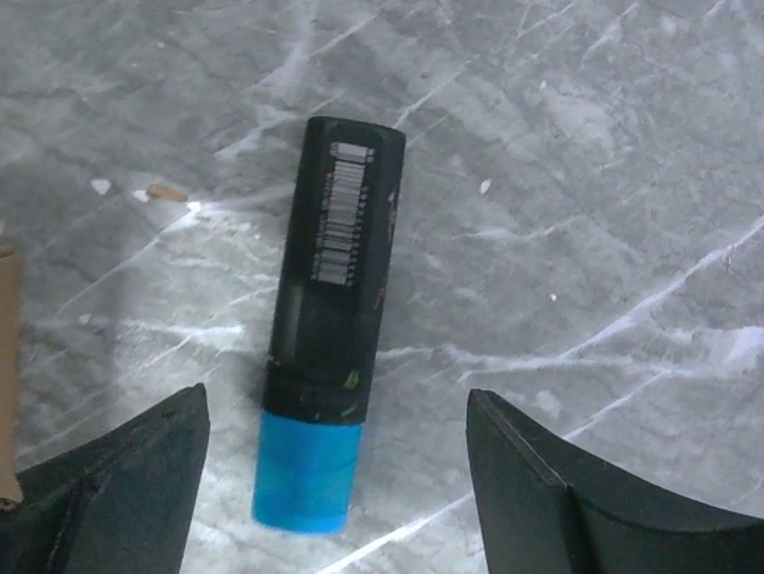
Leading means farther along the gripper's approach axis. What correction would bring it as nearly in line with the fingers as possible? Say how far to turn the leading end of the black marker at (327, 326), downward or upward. Turn it 51° down.
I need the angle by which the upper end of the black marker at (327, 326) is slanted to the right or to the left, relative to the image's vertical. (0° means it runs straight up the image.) 7° right.
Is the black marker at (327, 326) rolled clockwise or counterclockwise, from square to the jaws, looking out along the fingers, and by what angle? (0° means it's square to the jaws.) 10° CW.
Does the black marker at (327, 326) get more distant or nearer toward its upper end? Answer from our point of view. Nearer.
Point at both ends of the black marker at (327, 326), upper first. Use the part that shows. (352, 120) and (301, 533)
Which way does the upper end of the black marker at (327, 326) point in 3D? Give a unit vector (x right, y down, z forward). x=0.13, y=-0.98, z=-0.12
